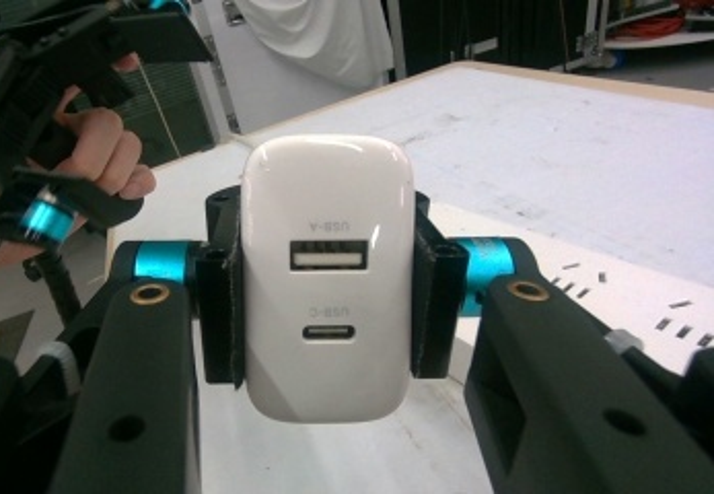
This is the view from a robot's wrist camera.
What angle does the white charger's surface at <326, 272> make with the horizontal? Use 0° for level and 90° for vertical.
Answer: 64 deg
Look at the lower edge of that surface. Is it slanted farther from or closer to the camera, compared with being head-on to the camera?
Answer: Farther
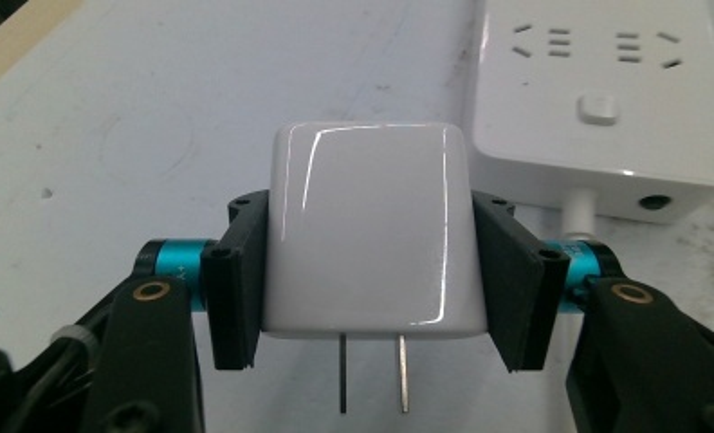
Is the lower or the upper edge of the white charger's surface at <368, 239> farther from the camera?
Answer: Upper
